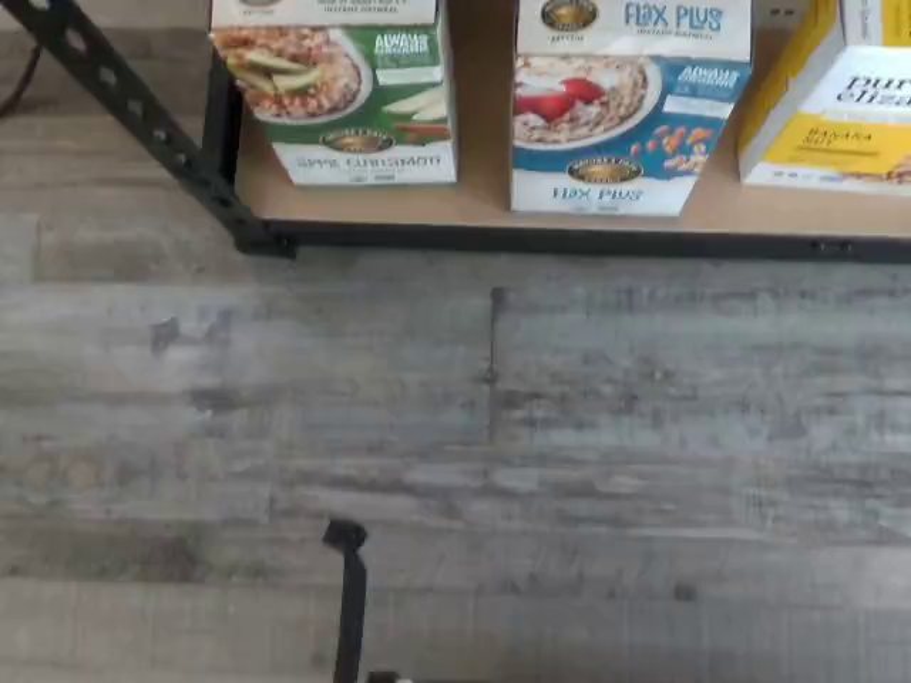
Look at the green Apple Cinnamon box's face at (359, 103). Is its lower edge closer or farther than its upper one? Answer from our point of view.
Farther
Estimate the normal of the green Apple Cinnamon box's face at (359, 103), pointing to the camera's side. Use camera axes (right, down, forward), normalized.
x=0.00, y=0.97, z=-0.24
